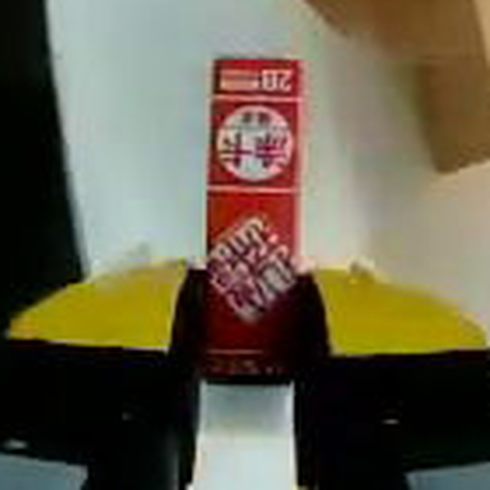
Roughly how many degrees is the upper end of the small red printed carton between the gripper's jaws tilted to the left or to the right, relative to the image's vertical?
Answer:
1 degree right
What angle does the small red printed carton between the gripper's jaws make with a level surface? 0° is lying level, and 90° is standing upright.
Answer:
1 degree
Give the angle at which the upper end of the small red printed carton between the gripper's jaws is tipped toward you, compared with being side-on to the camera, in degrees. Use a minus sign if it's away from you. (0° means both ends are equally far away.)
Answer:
-6
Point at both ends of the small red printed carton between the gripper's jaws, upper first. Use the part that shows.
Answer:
column 256, row 58 and column 250, row 382
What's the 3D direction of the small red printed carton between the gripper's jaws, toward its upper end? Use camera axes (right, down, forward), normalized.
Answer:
x=0.02, y=-1.00, z=0.07
